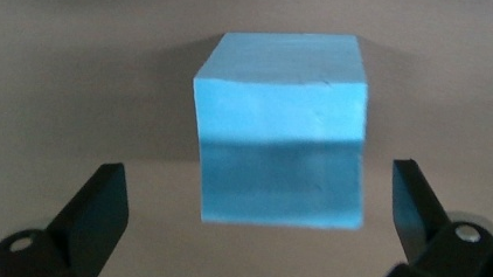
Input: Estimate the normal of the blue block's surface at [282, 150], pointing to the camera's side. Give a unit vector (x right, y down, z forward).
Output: [-0.17, 0.46, -0.87]
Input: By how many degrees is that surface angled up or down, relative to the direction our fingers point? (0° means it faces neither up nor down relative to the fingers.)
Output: 5° down
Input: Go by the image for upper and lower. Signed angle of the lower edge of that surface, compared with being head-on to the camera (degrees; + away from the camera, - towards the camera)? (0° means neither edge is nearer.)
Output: 29
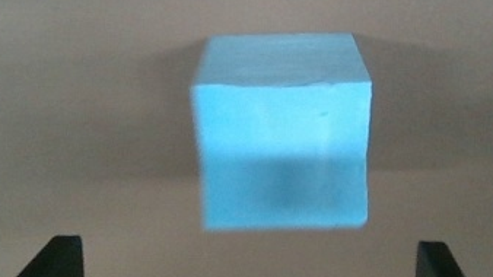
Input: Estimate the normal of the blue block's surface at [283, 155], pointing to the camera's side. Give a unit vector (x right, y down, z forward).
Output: [-0.08, 0.43, -0.90]
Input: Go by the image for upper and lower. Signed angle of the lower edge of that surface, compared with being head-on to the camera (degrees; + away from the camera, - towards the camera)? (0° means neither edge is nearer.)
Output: 27
